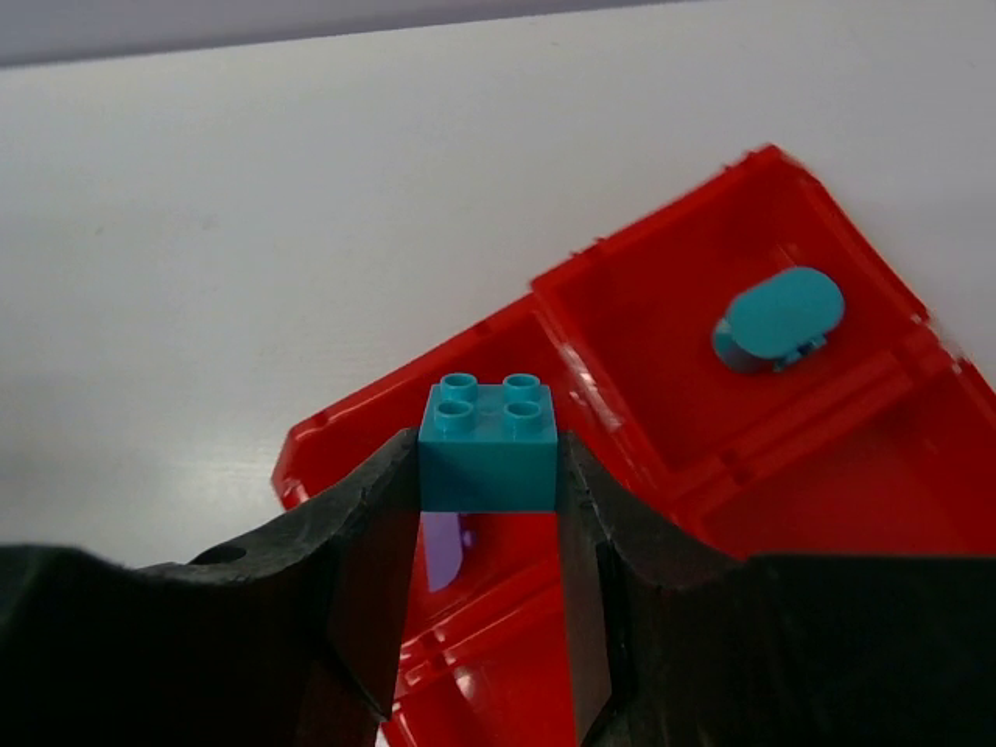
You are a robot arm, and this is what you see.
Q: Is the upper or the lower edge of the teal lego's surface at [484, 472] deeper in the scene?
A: Lower.
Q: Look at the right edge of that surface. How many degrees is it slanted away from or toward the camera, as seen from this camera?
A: 1° toward.
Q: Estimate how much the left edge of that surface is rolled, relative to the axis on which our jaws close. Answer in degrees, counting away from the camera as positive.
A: -2
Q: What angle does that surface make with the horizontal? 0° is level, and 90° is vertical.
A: 37°.
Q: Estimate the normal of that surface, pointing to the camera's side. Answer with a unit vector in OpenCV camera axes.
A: [0.00, 0.38, -0.93]
